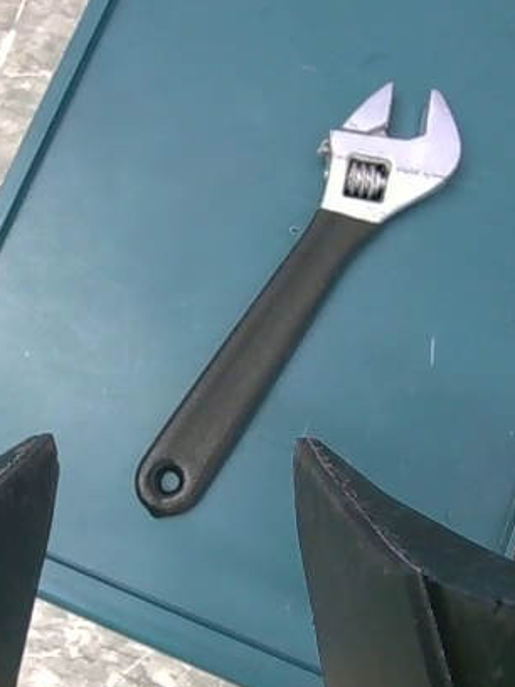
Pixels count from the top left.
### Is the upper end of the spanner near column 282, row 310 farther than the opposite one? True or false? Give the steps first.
Ends: upper column 429, row 86; lower column 149, row 513
Axis, lower to upper (right, down, forward): x=0.54, y=-0.83, z=0.15
Result: true

